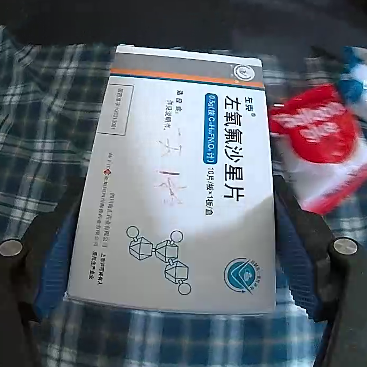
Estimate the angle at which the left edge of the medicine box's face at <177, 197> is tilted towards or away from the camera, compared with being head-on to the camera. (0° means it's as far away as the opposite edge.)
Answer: 5° towards
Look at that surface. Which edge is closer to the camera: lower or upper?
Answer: lower
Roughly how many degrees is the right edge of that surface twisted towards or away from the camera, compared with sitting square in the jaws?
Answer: 4° away
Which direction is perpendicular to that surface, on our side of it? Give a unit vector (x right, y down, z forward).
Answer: x=0.10, y=-0.34, z=-0.93
